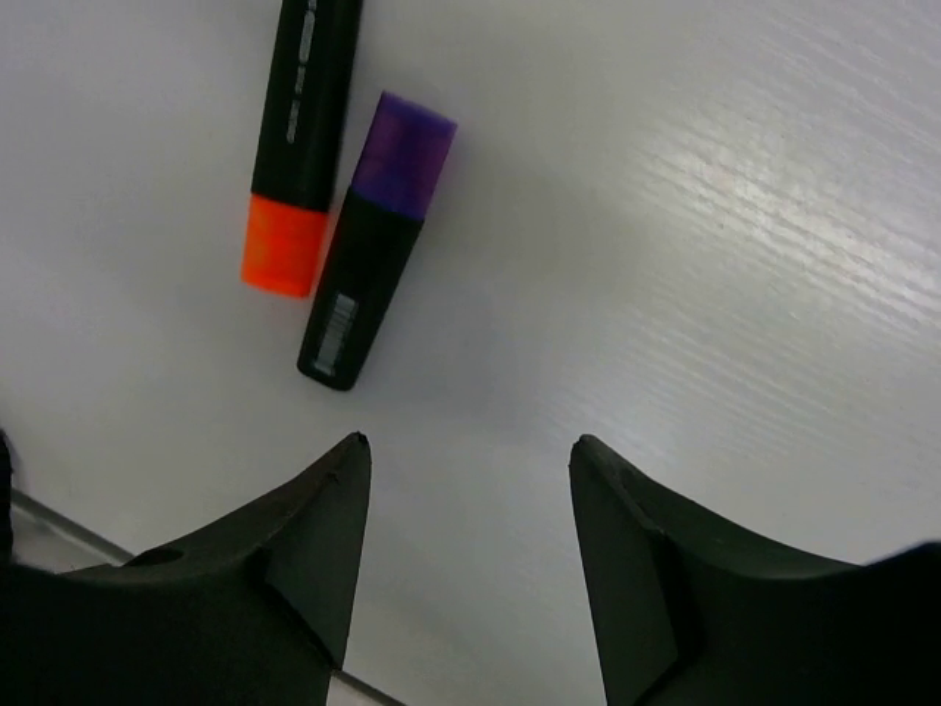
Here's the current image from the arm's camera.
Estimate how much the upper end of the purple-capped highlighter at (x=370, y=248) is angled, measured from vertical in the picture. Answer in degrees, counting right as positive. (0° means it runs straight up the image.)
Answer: 21
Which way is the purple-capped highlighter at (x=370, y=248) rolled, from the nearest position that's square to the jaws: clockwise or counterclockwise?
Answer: clockwise
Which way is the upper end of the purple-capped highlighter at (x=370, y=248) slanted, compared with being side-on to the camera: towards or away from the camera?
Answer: towards the camera
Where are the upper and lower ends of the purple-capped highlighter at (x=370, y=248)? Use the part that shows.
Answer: (x=423, y=107) and (x=319, y=383)
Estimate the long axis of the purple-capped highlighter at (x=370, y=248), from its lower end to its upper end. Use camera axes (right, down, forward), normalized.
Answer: (0.41, -0.82, -0.40)
